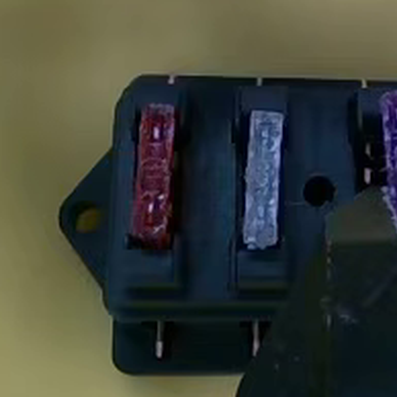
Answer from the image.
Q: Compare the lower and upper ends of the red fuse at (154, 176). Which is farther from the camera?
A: Upper.
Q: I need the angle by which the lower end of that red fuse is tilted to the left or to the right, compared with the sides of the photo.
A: Left by 4 degrees.
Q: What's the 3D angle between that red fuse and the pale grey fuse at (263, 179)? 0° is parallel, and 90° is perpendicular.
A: 5 degrees.
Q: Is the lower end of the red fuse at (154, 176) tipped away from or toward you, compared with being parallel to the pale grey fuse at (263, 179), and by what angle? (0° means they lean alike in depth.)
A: Toward by 5 degrees.
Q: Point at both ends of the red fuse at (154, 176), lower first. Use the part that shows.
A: (150, 248) and (159, 104)
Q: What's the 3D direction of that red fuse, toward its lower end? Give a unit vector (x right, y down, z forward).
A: x=-0.04, y=0.95, z=-0.31
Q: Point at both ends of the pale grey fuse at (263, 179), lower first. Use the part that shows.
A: (259, 249) and (266, 111)
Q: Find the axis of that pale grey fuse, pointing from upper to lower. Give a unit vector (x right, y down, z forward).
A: x=-0.07, y=0.97, z=-0.23
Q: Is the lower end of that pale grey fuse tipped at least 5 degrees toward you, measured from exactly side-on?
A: Yes.
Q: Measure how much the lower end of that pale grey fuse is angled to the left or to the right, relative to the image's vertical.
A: Left by 3 degrees.
